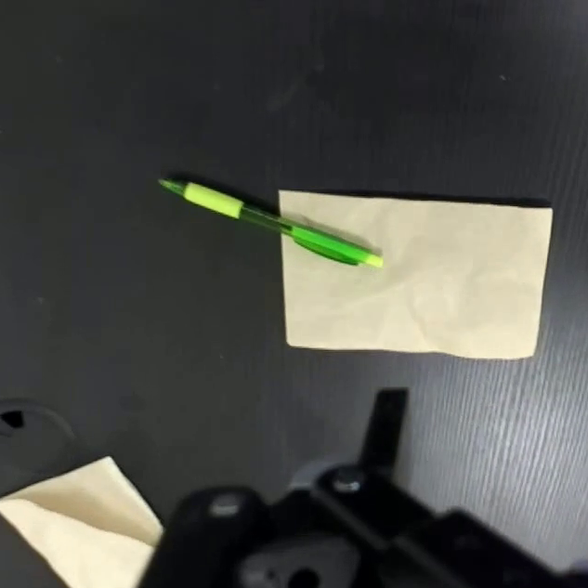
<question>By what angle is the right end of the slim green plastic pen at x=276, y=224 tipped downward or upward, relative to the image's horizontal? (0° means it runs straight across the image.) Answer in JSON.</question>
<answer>{"direction": "down", "degrees": 21}</answer>
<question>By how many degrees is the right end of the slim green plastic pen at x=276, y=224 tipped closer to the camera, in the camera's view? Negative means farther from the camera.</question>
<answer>6</answer>
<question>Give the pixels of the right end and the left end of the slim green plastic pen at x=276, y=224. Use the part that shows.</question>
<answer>x=382, y=265 and x=159, y=178</answer>
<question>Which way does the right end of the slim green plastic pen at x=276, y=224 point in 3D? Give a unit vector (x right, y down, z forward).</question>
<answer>[0.93, 0.35, -0.05]</answer>
